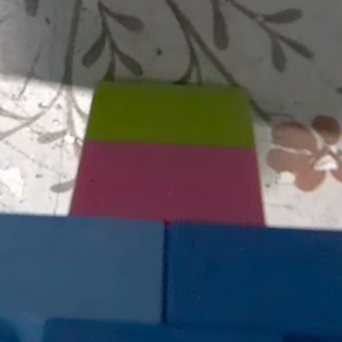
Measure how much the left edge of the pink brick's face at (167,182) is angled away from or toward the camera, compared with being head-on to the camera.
away from the camera by 3°

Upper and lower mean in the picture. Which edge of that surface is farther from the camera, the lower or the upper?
the upper edge

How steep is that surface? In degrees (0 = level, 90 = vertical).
86°

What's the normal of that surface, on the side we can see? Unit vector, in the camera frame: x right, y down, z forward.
x=-0.03, y=-0.75, z=-0.66

